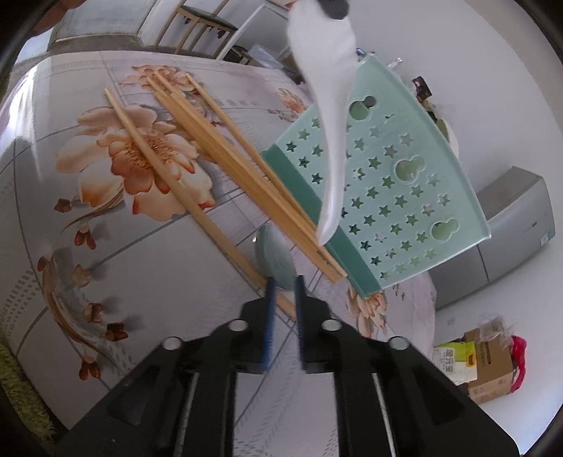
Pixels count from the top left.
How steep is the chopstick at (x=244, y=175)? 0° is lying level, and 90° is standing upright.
0 degrees.
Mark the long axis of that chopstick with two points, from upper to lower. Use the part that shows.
(x=149, y=76) and (x=340, y=279)
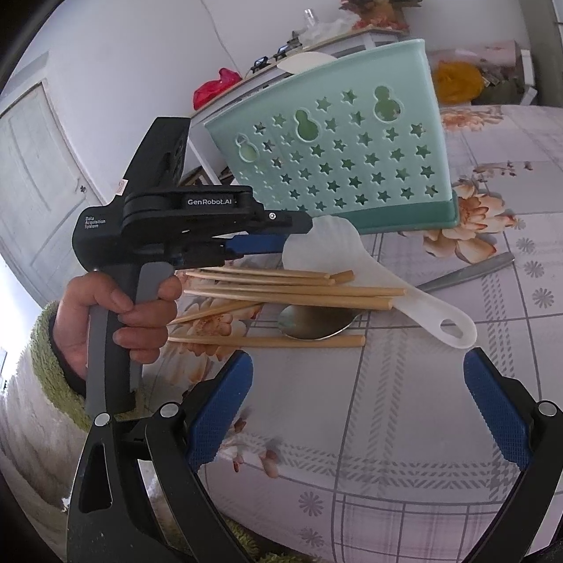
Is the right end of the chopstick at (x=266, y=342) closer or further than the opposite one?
Closer.
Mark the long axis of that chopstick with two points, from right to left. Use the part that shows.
(x=365, y=342) and (x=168, y=337)
